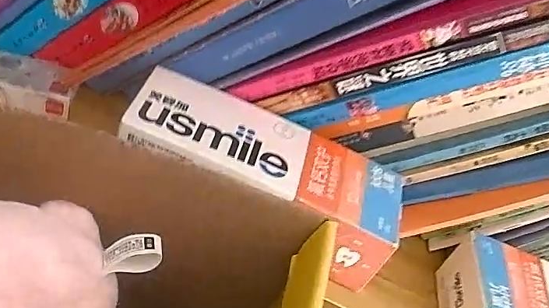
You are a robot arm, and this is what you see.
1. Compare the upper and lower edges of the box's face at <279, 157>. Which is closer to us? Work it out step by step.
Normal (right, down, forward): (0.37, -0.69, -0.62)
Result: The lower edge
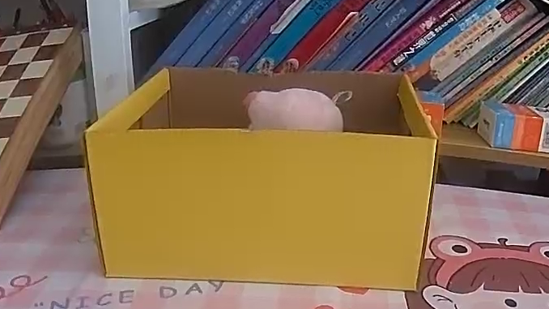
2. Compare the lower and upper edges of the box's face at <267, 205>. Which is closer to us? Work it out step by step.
Normal (right, down, forward): (-0.10, 0.36, -0.93)
Result: The upper edge
